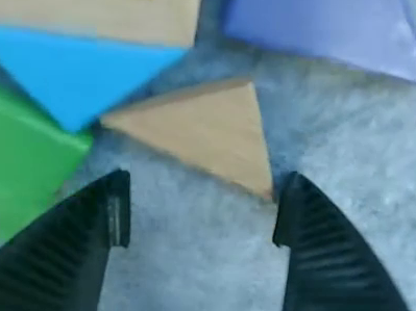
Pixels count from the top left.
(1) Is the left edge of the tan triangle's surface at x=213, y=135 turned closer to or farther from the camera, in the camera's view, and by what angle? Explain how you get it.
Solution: Normal (right, down, forward): x=0.10, y=0.56, z=-0.82
Result: 7° closer to the camera
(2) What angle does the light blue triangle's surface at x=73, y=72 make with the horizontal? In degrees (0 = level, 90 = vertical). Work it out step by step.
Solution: Normal (right, down, forward): x=0.10, y=0.52, z=-0.85
Up: x=0.08, y=0.54, z=-0.84
Result: 2°
